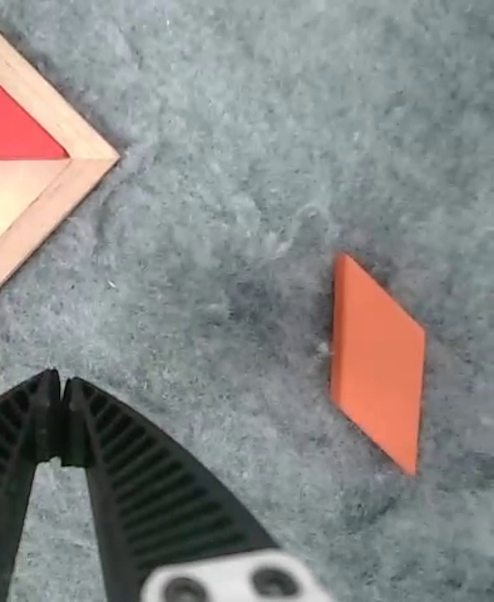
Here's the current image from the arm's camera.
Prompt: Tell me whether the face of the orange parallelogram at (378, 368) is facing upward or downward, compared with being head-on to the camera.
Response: down

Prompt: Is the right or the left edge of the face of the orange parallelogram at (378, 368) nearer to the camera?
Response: left

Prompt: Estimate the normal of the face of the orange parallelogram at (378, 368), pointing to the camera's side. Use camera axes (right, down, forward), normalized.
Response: [0.25, 0.14, -0.96]

